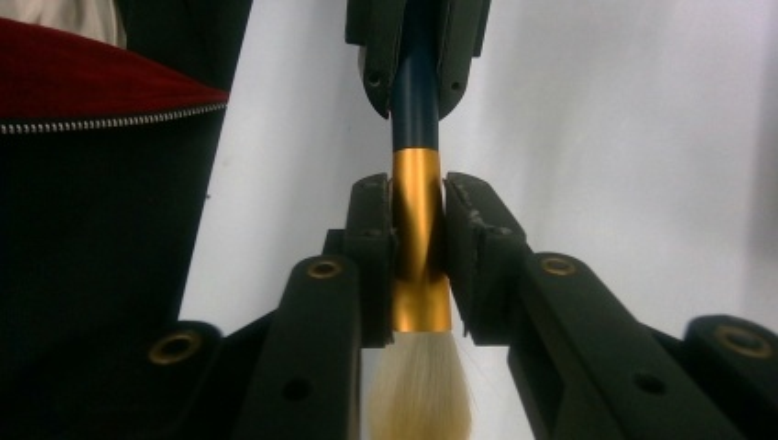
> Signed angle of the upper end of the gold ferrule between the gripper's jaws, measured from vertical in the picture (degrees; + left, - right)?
2
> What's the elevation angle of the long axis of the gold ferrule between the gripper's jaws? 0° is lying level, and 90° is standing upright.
1 deg.
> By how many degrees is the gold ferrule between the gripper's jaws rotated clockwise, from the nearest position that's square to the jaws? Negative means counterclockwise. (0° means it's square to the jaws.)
-1
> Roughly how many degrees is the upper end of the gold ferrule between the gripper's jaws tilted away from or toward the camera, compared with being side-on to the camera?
Away by 7 deg.
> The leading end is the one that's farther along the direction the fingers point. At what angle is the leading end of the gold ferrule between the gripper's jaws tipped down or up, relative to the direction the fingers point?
Up by 62 deg.
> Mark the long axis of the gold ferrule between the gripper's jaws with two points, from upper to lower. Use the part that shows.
(x=416, y=149) and (x=422, y=331)
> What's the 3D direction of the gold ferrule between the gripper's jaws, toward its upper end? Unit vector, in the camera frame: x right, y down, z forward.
(-0.02, -0.99, 0.17)
